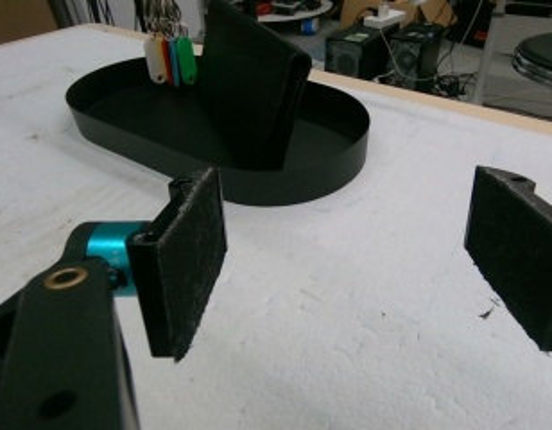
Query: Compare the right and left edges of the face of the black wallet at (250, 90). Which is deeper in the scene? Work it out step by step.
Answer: Normal (right, down, forward): x=-0.88, y=-0.02, z=-0.47
Result: The left edge.
